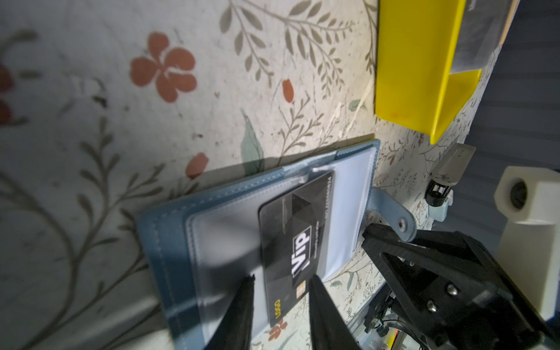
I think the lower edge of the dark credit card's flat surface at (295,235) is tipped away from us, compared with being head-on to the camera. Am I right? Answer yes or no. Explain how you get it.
Normal (right, down, forward): (0.68, 0.24, -0.70)
Result: Yes.
